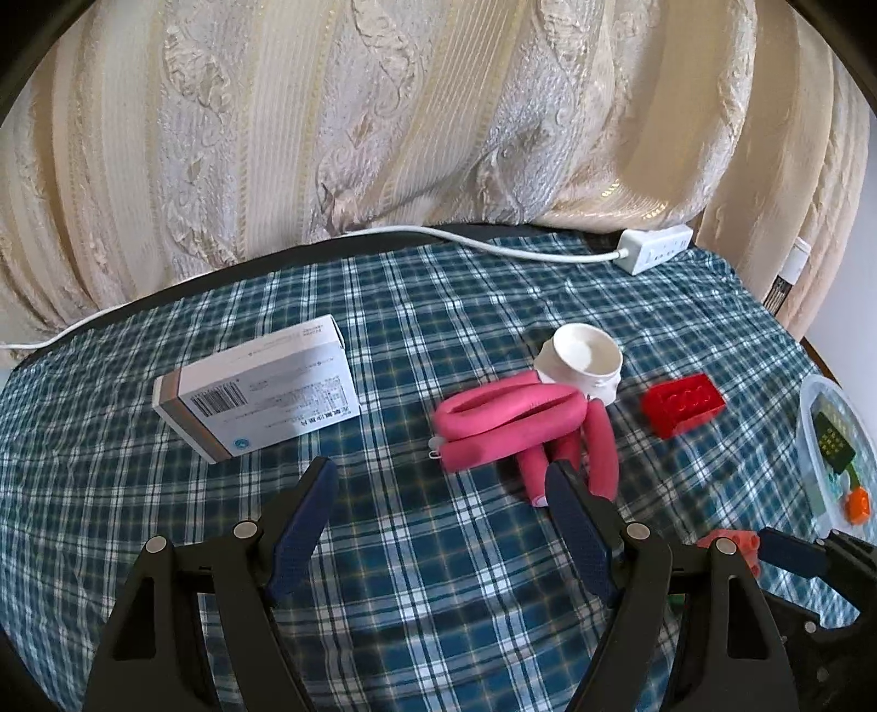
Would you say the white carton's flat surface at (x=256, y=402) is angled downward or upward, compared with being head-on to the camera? Down.
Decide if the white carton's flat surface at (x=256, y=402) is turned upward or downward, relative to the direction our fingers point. Down.
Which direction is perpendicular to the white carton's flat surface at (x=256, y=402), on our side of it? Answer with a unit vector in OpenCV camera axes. [0.42, 0.65, -0.63]
